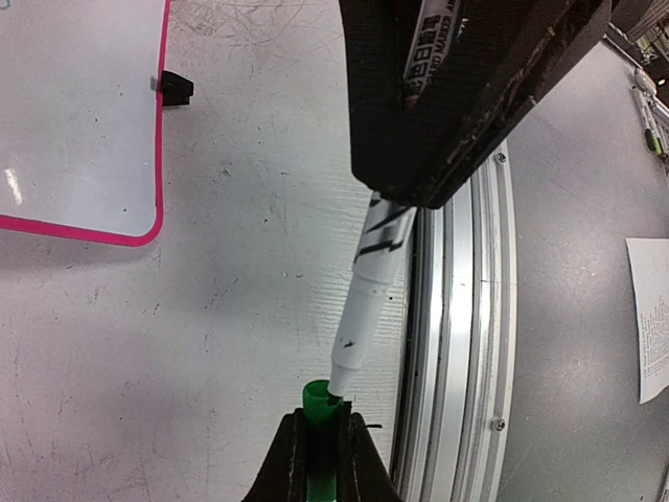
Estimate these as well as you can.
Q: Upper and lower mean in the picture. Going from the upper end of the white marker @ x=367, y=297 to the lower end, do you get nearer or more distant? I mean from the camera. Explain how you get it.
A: Ends: lower x=334, y=395; upper x=396, y=198
Axis, upper to lower (right, down, forward): x=-0.26, y=0.95, z=0.18
Result: More distant
